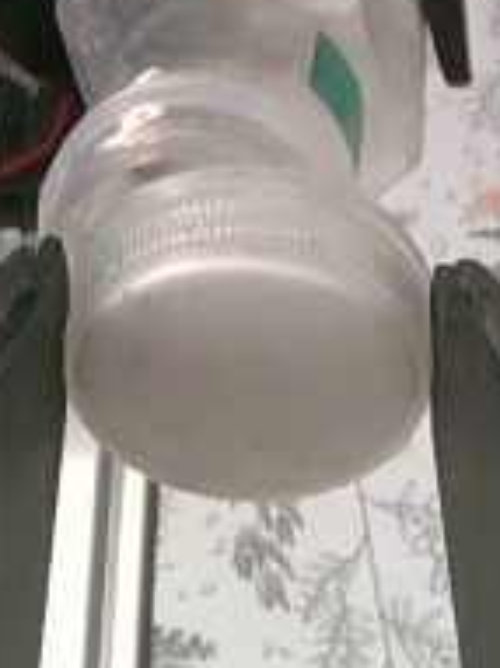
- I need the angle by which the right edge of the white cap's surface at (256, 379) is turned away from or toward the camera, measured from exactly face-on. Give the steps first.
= Normal (right, down, forward): [-0.02, 0.64, -0.77]
Result: 1 degree toward the camera
